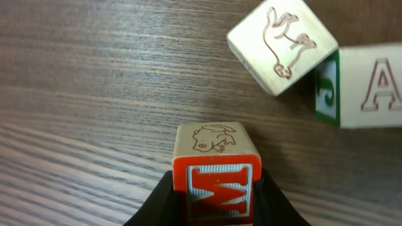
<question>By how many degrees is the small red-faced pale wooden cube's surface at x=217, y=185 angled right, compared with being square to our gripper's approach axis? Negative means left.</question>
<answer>1</answer>
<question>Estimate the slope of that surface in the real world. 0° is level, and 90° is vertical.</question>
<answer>8°.</answer>
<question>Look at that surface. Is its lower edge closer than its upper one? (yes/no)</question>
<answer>No.</answer>
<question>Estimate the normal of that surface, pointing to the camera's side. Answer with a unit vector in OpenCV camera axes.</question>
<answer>x=-0.06, y=0.20, z=-0.98</answer>
